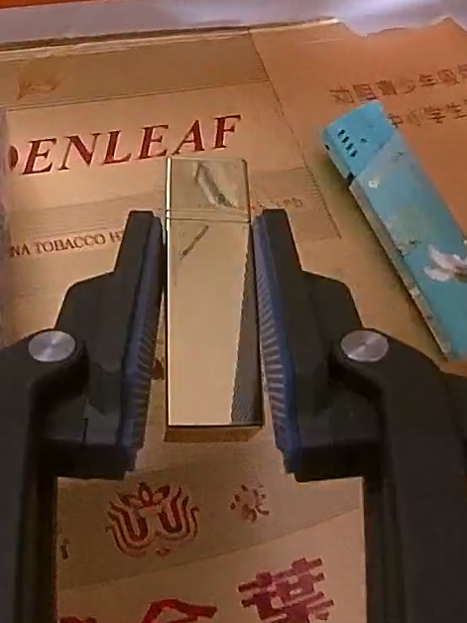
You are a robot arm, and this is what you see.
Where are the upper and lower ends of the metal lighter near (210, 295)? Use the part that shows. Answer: (208, 155) and (213, 435)
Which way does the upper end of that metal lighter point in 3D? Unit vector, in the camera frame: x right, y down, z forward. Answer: [-0.03, -0.96, 0.28]
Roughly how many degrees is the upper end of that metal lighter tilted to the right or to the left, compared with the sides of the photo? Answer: to the left by 1 deg
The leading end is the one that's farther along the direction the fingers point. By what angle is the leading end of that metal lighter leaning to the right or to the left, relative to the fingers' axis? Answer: to the left by 1 deg
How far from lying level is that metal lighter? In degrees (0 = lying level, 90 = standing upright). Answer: 1 deg
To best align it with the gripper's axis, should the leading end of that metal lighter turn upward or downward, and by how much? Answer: turn it downward by 36 deg
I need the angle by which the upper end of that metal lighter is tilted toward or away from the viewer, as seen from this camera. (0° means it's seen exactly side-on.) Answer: away from the viewer by 19 deg
